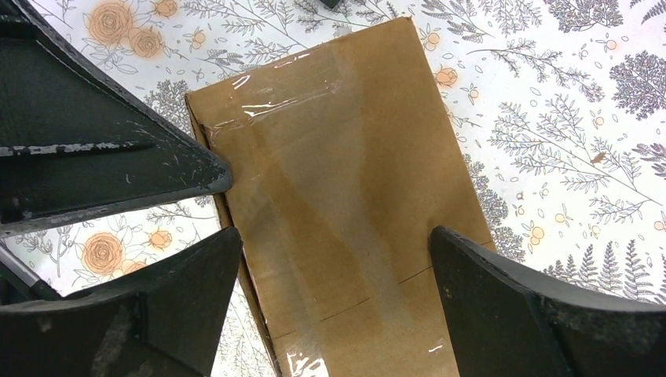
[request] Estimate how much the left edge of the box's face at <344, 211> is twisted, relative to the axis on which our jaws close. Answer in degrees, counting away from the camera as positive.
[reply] -2
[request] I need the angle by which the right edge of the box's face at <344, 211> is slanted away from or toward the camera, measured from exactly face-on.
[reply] Away from the camera by 2 degrees
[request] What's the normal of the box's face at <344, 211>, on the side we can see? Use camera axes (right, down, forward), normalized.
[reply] (0.01, -0.01, -1.00)
